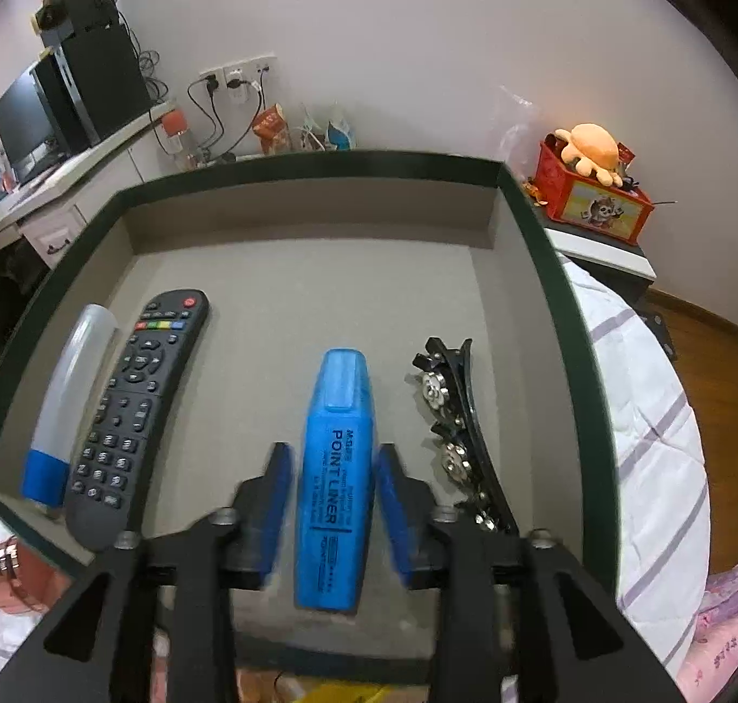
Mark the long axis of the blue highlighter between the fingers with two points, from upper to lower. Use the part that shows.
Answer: (346, 348) and (324, 613)
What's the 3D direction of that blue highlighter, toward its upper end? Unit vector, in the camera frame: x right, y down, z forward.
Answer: (0.03, -0.87, 0.49)
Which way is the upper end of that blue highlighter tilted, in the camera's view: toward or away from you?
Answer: away
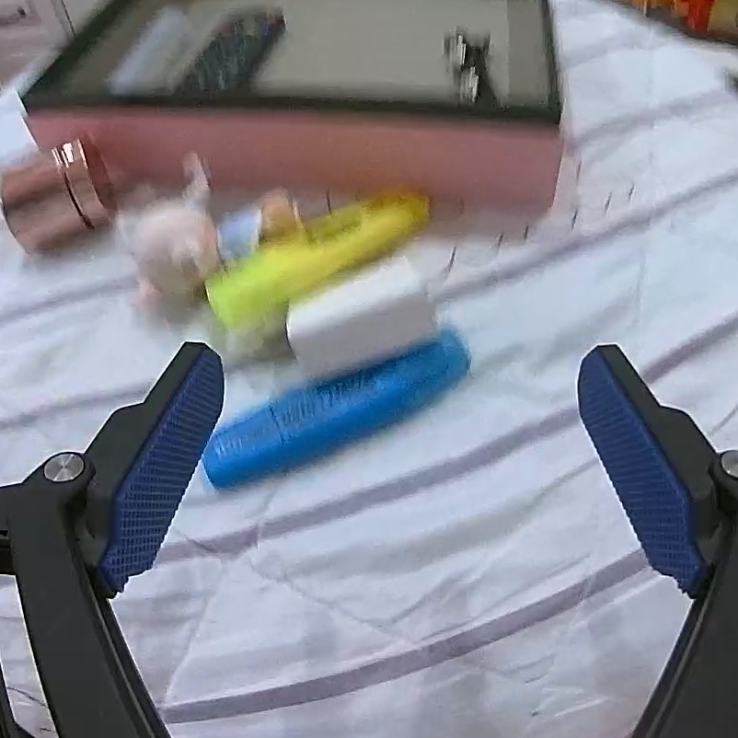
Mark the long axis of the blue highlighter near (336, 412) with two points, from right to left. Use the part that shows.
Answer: (467, 351) and (202, 466)
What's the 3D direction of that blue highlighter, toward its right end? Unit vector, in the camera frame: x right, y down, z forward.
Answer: (0.91, -0.41, 0.05)
